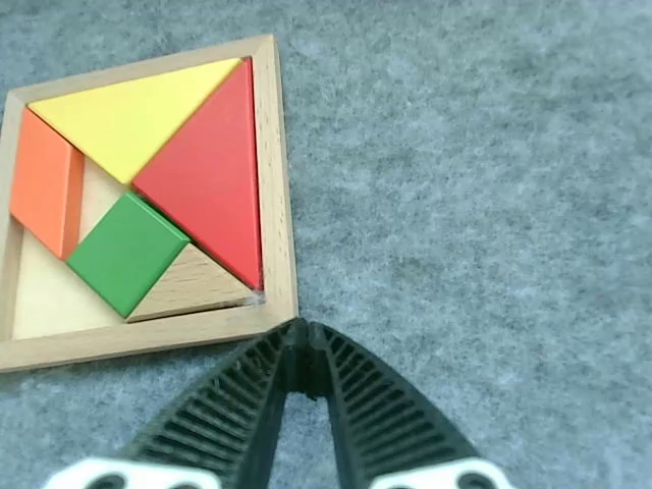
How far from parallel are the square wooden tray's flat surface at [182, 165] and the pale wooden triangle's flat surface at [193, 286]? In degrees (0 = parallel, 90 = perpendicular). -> 1 deg.
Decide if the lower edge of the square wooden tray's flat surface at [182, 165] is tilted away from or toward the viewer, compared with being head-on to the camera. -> Toward the viewer.
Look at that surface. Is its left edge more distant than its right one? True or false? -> True.
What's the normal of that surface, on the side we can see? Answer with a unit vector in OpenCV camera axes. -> [-0.20, -0.29, -0.94]
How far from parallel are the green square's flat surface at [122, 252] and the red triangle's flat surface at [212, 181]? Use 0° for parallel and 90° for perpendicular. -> 2 deg.
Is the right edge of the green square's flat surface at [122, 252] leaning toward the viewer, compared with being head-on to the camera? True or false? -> True.
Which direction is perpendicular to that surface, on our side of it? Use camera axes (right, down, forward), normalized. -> [-0.21, -0.28, -0.93]
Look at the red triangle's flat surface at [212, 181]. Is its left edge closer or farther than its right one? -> Farther.
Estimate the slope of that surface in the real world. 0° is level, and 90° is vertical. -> 1 deg.
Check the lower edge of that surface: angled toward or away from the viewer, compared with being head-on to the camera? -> Toward the viewer.
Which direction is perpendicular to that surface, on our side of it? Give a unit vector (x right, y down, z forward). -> [-0.18, -0.30, -0.94]
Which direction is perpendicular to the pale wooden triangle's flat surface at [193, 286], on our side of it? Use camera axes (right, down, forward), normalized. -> [-0.19, -0.28, -0.94]
